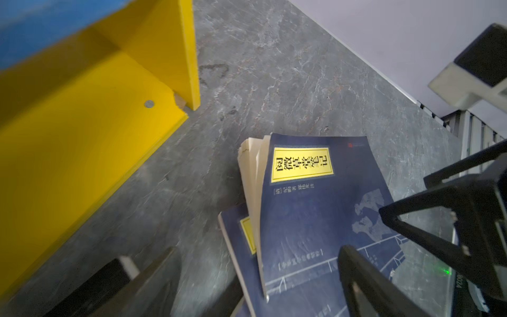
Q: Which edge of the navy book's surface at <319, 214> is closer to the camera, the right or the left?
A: The left edge
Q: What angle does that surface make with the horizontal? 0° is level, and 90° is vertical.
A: 6 degrees
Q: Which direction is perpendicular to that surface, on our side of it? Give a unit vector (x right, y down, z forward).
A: [0.32, -0.30, -0.90]
